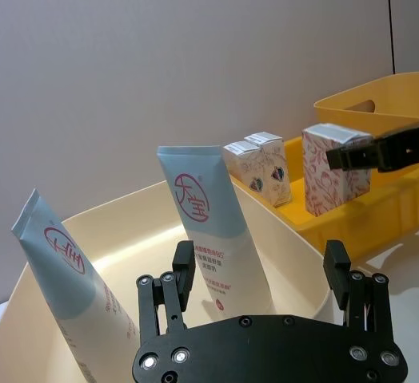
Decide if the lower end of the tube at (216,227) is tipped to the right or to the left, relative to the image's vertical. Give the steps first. Ends: lower (252,319); upper (181,138)
Result: To the right
